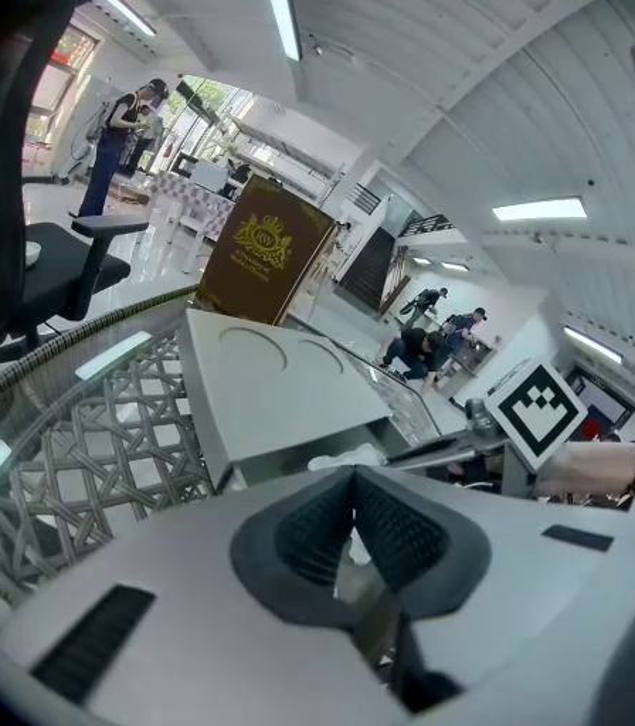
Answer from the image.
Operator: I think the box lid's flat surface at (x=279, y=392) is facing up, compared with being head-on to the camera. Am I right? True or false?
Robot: true
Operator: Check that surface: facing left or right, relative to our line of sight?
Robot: right
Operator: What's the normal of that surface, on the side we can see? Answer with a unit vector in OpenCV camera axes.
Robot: (0.53, -0.73, -0.44)
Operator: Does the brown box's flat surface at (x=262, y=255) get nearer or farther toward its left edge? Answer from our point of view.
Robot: farther
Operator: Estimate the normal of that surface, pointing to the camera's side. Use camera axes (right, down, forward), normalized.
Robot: (-0.16, 0.41, -0.90)
